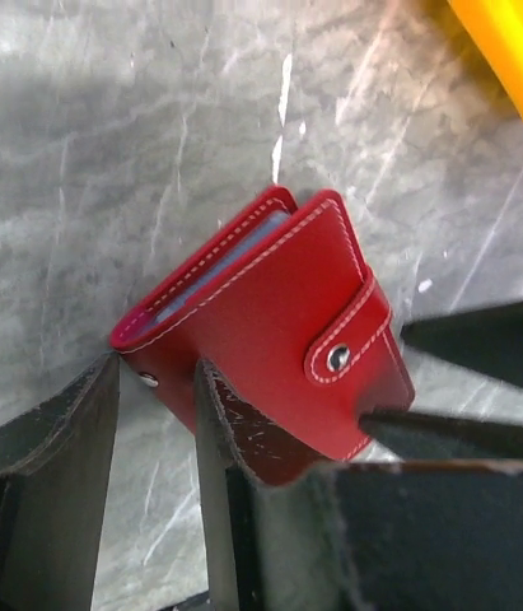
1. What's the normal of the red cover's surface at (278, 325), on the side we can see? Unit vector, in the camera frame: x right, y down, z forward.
x=0.48, y=0.40, z=-0.78
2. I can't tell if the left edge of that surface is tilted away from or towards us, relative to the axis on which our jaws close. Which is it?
Towards.
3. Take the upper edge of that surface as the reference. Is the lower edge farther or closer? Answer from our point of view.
Farther.
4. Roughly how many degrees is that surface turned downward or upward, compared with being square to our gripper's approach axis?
25° up.
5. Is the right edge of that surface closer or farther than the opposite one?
Farther.
